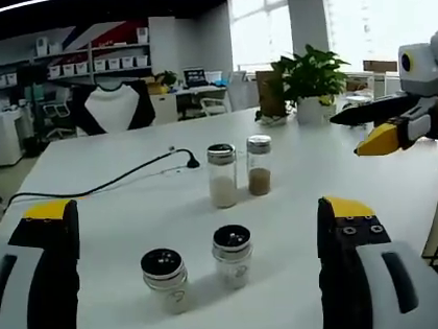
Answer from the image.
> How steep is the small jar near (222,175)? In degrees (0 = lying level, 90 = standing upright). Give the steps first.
Ends: upper (220,143); lower (224,207)
Axis, lower to upper (right, down, forward): [-0.07, -0.91, -0.41]
Up: [-0.05, -0.91, -0.42]
Result: 89°
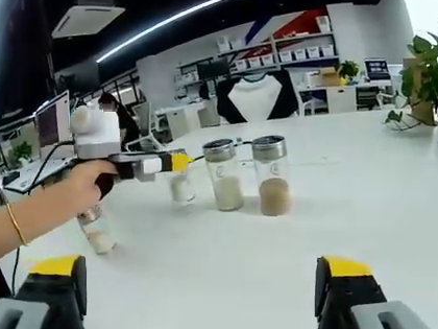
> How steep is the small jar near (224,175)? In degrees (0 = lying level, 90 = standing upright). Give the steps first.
Ends: lower (232,210); upper (217,140)
Axis, upper to lower (right, down, forward): [0.21, 0.92, 0.33]
Up: [-0.21, -0.92, -0.33]
Result: 90°
